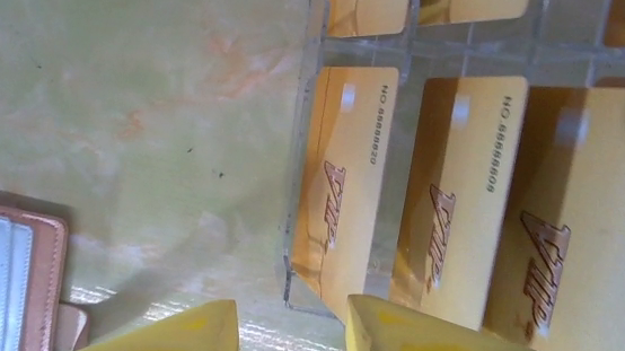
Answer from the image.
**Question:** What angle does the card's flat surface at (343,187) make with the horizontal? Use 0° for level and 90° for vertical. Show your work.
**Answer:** Normal (right, down, forward): [-0.89, -0.05, -0.45]
Up: [0.02, 0.19, -0.98]
Result: 66 deg.

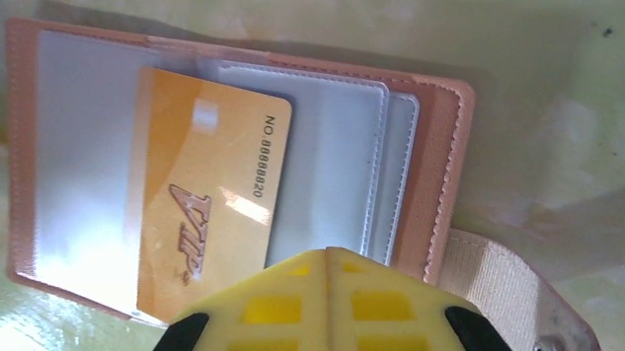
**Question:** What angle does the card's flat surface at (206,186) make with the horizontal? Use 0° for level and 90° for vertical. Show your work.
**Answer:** Normal (right, down, forward): [-0.29, 0.23, -0.93]
Up: [-0.31, 0.25, -0.92]
Result: 2 deg.

